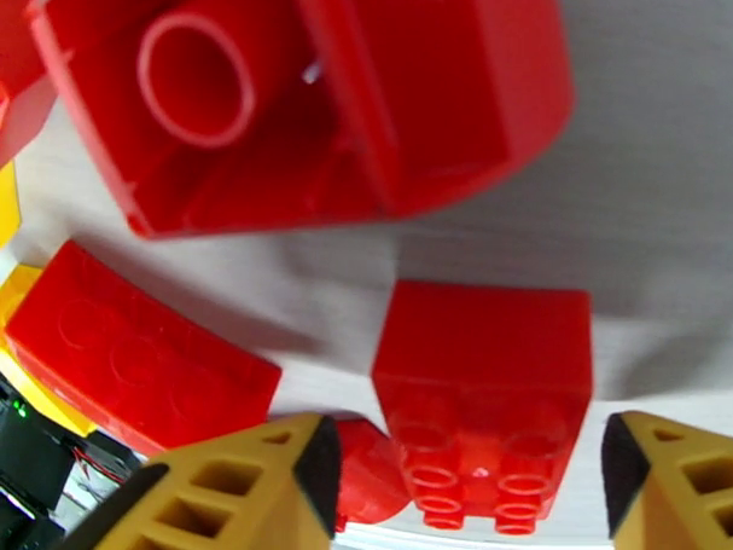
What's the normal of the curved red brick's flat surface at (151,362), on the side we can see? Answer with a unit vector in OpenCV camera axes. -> [0.41, -0.53, -0.74]
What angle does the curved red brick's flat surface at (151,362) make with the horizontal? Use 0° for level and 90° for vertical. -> 90°.
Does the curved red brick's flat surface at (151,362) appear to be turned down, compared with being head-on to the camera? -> No.
